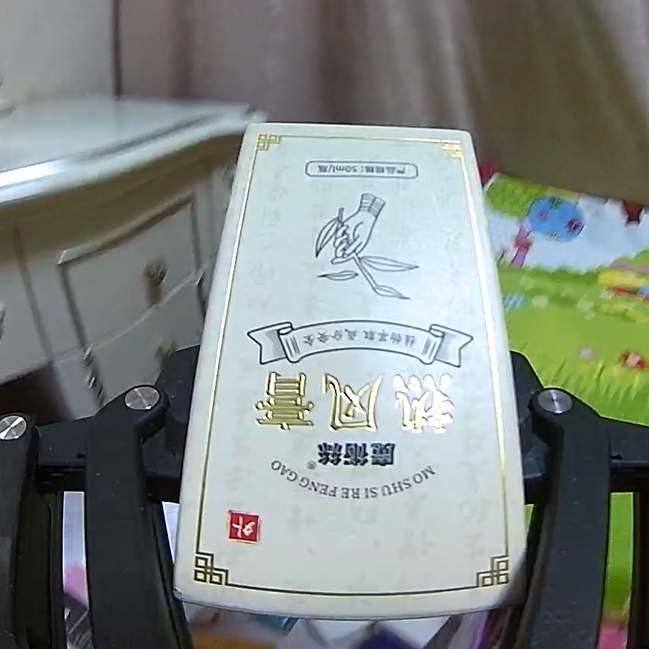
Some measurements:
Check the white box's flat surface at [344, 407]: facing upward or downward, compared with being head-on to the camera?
up
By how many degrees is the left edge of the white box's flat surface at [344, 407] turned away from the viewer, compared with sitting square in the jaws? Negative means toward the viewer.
0
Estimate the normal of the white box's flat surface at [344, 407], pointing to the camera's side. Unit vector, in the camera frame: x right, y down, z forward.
[-0.02, -0.40, -0.91]
